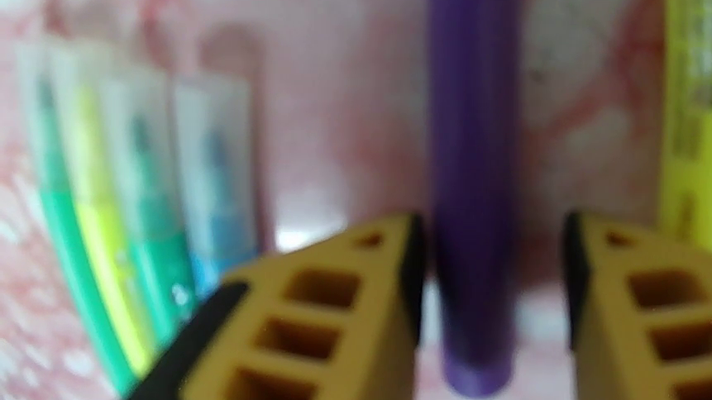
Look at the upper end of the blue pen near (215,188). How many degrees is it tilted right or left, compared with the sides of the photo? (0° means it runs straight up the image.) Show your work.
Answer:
Ends: upper (212,74); lower (227,299)
Result: 4 deg left
